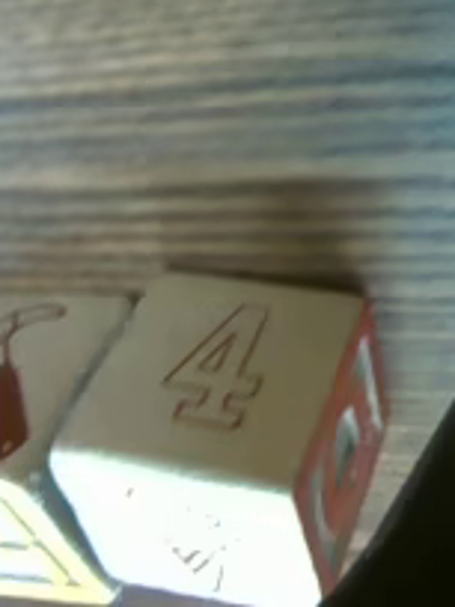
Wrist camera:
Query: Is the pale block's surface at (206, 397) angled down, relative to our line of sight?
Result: No
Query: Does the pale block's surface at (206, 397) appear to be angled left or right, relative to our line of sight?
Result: Left
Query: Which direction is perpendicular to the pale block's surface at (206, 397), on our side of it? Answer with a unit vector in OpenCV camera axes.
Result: x=-0.23, y=-0.64, z=-0.74
